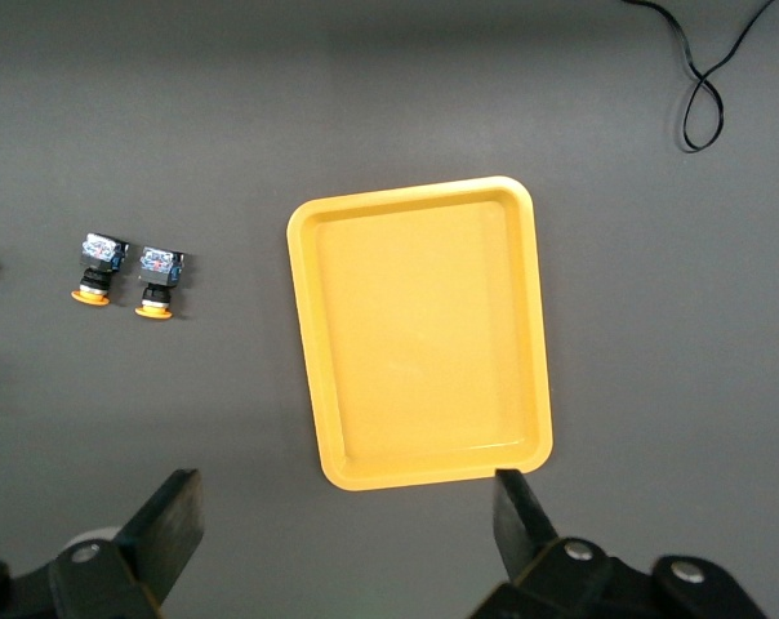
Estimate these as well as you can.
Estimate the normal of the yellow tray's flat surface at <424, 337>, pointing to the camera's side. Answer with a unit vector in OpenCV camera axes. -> (0.00, 0.13, -0.99)
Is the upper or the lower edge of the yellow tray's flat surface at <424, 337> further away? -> The lower edge.
